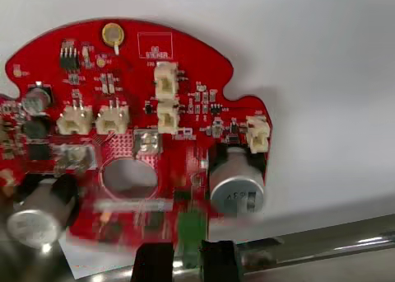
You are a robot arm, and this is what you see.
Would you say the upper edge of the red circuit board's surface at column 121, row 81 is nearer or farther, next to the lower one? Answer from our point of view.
Nearer.

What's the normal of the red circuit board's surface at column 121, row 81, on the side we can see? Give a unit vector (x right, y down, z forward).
x=0.03, y=0.60, z=-0.80

